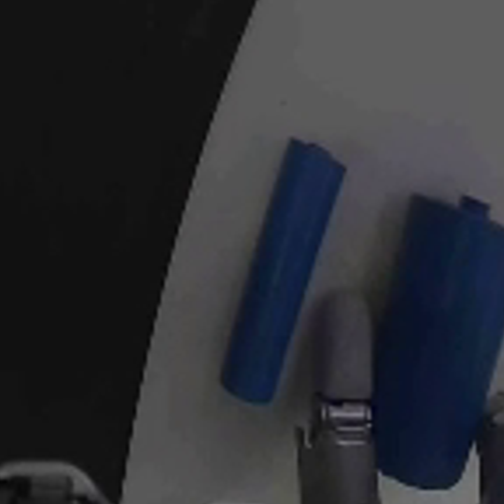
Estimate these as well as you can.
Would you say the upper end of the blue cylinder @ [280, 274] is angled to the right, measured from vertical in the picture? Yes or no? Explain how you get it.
Ends: upper [318, 148]; lower [247, 400]
Result: yes
